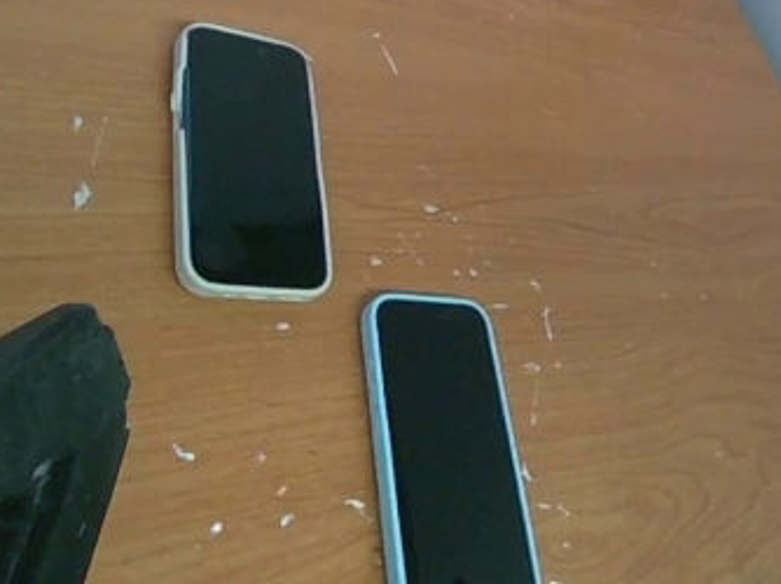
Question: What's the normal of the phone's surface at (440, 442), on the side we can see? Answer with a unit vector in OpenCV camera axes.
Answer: x=0.50, y=-0.39, z=-0.77

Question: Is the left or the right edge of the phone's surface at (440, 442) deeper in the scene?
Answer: right

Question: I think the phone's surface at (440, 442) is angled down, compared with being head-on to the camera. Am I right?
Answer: nope

